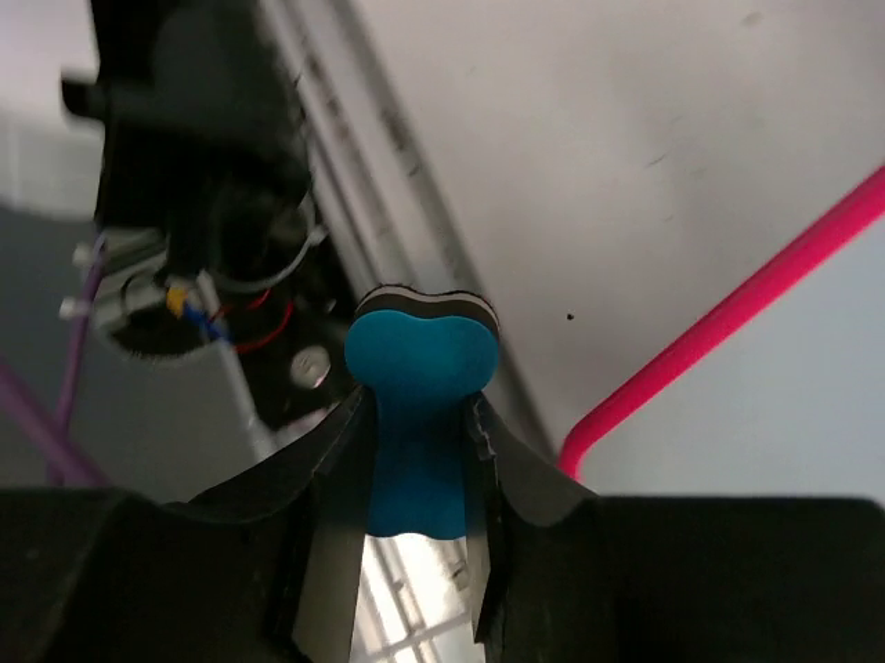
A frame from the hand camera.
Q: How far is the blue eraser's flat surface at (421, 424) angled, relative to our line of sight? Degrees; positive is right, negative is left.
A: -3
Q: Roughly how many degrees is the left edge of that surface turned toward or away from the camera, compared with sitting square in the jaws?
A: 0 degrees
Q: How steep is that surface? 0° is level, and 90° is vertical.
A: 38 degrees
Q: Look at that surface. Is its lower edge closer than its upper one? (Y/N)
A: N
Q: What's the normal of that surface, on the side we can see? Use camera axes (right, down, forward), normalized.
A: x=-0.01, y=0.43, z=-0.90
